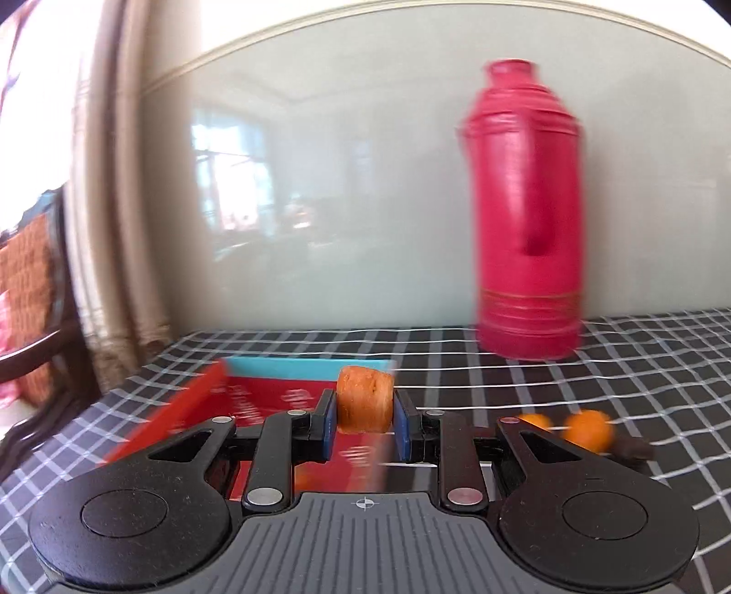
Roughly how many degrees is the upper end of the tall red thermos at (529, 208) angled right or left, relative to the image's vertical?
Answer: left by 3°
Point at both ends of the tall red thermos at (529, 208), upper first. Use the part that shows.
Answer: (511, 58) and (525, 360)
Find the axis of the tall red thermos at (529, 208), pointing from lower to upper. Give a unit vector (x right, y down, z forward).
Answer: (-0.12, -0.94, -0.31)
